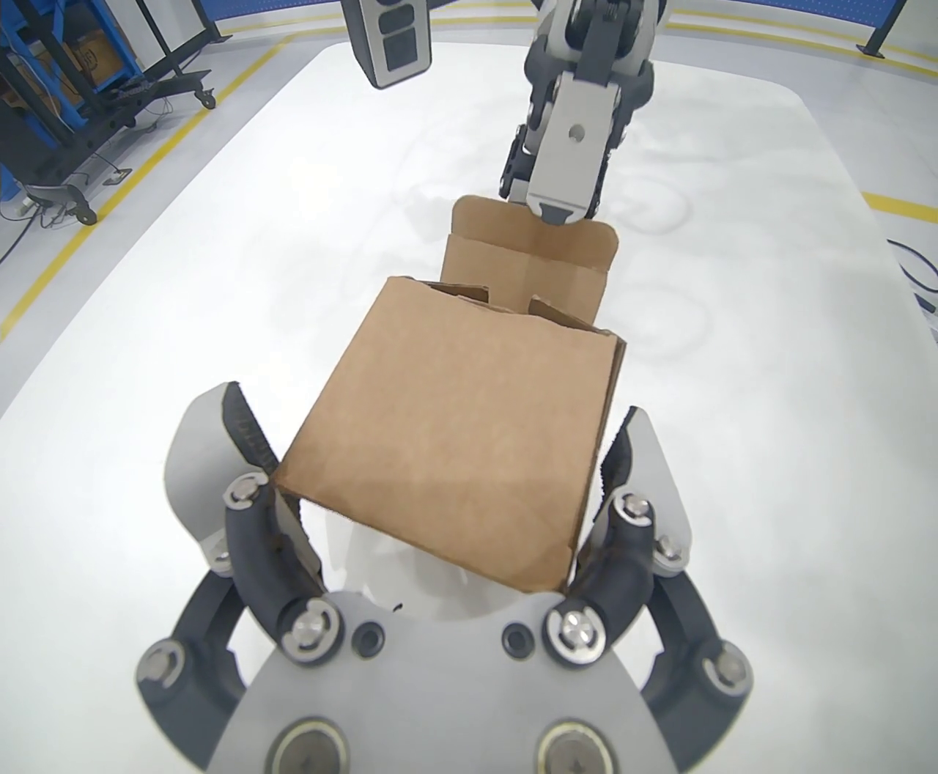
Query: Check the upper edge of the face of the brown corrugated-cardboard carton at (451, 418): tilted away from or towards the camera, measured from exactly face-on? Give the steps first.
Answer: Normal (right, down, forward): [0.04, -0.50, -0.87]
Result: away
